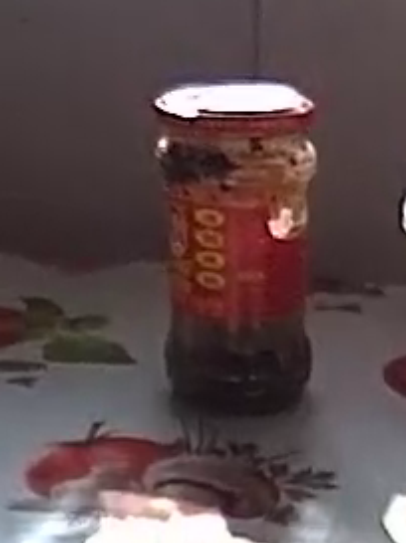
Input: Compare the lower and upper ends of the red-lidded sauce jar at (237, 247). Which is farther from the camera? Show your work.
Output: Ends: upper (226, 78); lower (243, 416)
Axis, lower to upper (right, down, forward): x=-0.04, y=-0.95, z=-0.30
Result: The lower end
